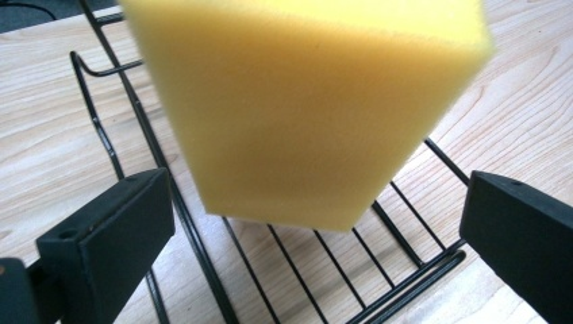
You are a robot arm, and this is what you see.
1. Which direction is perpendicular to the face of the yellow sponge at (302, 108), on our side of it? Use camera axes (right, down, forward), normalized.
(-0.12, 0.84, -0.52)
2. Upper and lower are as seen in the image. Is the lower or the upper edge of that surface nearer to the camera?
the upper edge
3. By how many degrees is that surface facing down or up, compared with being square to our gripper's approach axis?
down by 41 deg
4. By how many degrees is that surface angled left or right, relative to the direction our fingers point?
left by 9 deg
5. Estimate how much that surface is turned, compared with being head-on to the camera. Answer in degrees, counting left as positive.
7
